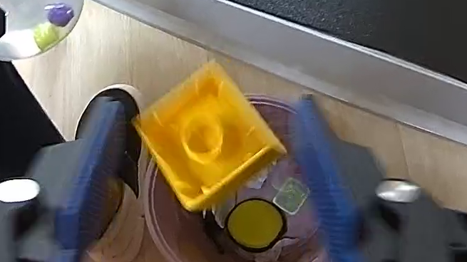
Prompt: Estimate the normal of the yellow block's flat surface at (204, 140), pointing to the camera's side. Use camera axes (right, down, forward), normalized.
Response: x=-0.05, y=-0.04, z=-1.00

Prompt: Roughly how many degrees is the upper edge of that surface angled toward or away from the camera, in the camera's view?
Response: Away by 1°

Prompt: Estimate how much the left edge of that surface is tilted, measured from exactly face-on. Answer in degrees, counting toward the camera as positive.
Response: -6

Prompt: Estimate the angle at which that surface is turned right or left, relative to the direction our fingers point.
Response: Left by 8°

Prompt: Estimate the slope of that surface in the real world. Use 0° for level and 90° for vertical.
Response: 14°

